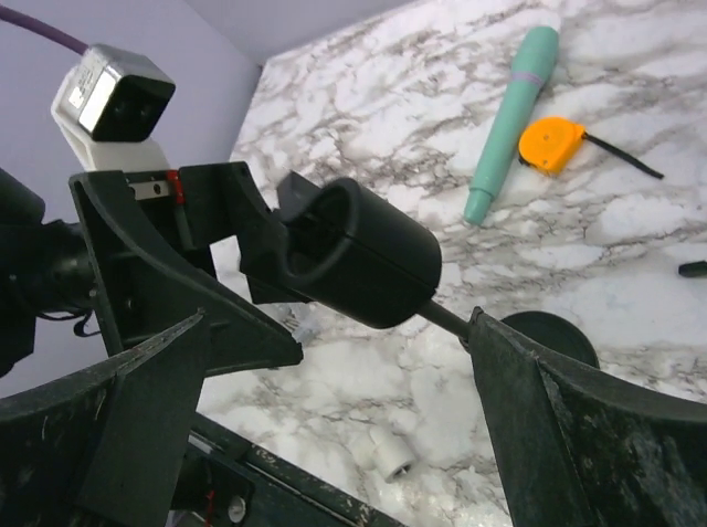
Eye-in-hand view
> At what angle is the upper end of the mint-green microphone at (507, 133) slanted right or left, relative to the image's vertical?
right by 21 degrees
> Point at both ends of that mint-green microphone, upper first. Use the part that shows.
(548, 27) and (471, 223)
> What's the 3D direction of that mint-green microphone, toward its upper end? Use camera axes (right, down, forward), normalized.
x=0.37, y=-0.93, z=0.04
